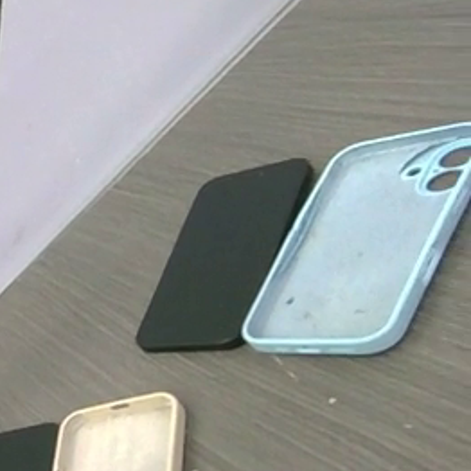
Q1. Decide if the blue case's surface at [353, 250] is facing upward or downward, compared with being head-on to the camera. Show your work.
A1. Normal (right, down, forward): (-0.45, -0.65, -0.61)
Result: upward

